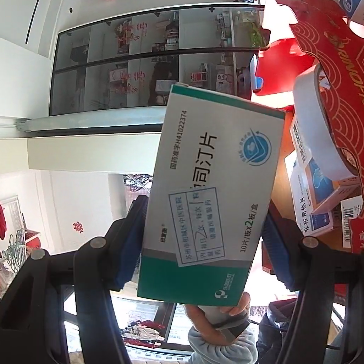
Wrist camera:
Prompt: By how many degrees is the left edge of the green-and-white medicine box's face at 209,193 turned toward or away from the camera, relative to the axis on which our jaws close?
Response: Toward by 6°

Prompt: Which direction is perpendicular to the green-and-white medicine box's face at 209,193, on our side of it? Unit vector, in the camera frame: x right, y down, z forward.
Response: (0.00, 0.08, -1.00)

